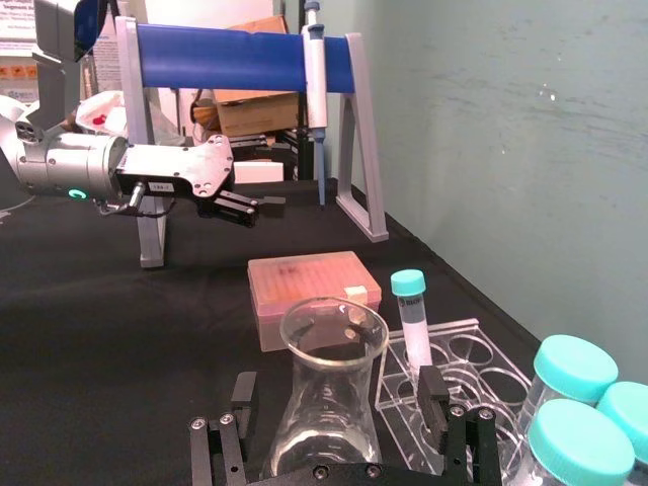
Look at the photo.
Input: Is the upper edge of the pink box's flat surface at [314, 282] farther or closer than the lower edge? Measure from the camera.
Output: Farther
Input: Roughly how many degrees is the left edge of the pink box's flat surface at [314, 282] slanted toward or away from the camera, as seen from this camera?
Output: 3 degrees toward
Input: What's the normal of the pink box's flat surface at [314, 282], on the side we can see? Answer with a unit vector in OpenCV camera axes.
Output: [0.05, -0.88, -0.48]
